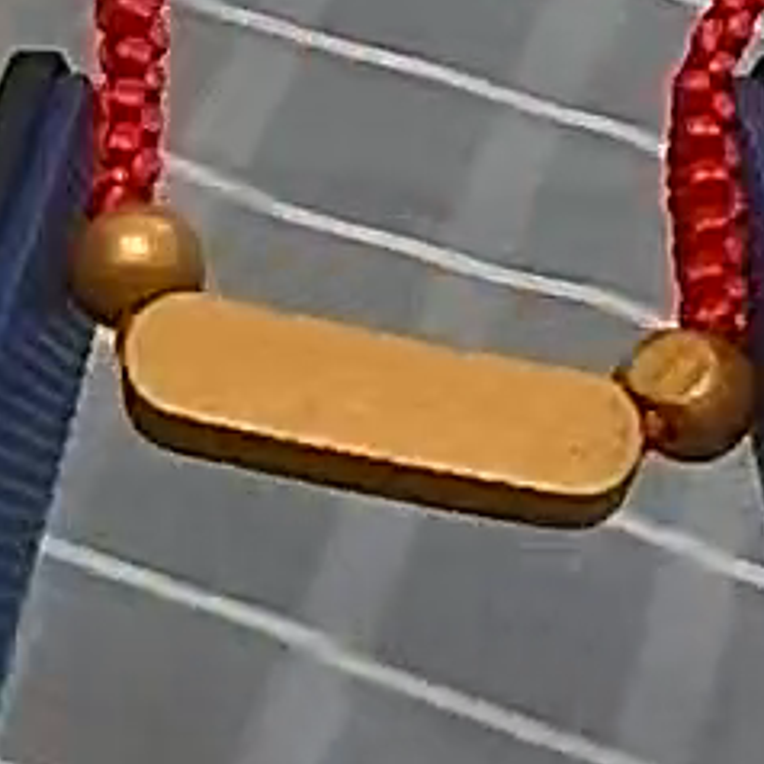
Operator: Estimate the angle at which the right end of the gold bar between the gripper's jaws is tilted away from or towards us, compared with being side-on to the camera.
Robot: 2 degrees away from us
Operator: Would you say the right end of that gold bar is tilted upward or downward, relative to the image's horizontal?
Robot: downward
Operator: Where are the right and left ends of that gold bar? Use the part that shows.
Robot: (640, 466) and (117, 348)
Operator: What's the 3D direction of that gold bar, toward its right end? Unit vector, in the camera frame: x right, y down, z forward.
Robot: x=0.97, y=0.22, z=0.03
